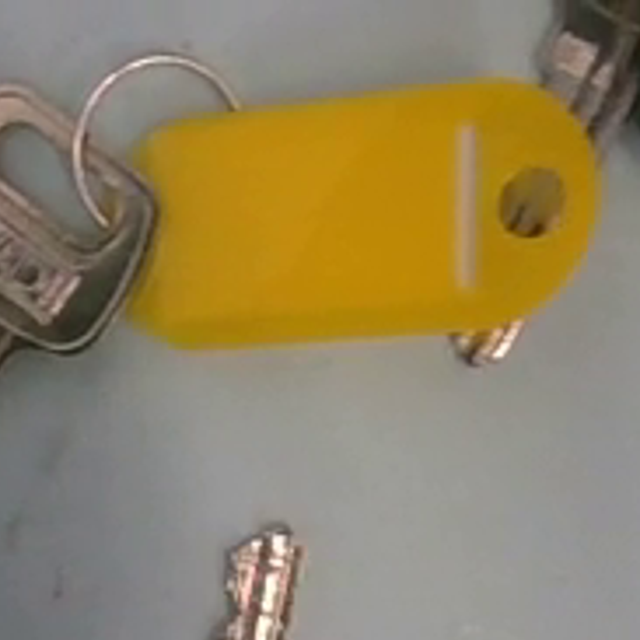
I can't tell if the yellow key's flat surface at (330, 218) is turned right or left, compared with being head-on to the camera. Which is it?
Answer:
left
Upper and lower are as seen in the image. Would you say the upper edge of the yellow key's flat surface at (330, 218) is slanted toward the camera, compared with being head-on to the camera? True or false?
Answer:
false
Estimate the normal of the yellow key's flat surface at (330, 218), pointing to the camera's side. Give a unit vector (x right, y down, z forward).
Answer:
(-0.19, -0.12, -0.97)
